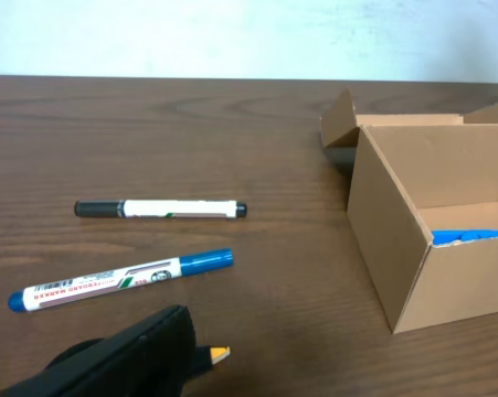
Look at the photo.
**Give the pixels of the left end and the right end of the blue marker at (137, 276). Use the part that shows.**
(8, 304) and (232, 255)

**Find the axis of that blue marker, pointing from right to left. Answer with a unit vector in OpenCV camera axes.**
x=-0.98, y=0.16, z=-0.13

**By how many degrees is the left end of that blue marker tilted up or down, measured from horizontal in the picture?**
12 degrees down.

